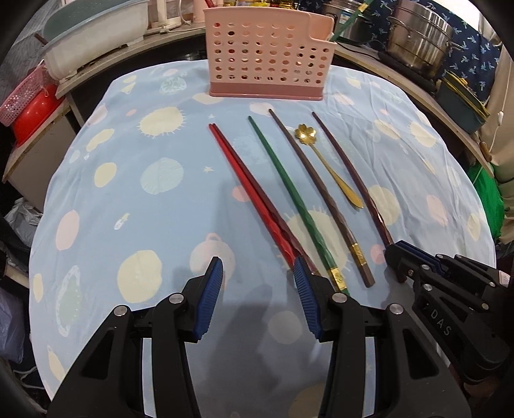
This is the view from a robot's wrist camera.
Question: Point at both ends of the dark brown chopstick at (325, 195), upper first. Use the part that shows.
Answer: (269, 109) and (371, 286)

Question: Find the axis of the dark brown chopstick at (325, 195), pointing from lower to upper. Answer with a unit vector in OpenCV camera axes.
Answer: (-0.32, -0.83, 0.46)

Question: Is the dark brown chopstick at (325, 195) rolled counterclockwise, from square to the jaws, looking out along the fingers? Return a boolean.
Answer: true

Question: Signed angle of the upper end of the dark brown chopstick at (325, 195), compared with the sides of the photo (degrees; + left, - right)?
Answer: 30

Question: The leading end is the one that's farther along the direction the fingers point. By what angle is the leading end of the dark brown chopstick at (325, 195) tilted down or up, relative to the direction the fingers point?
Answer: up by 45 degrees

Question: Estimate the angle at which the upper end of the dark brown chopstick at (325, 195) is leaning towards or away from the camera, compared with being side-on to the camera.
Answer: away by 29 degrees

